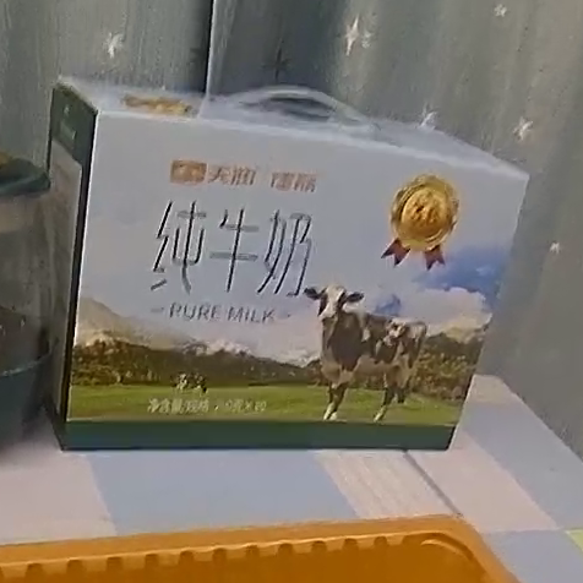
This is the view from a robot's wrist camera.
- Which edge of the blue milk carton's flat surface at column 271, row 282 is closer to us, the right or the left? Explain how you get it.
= Normal (right, down, forward): (0.38, 0.34, -0.86)
Result: The left edge.
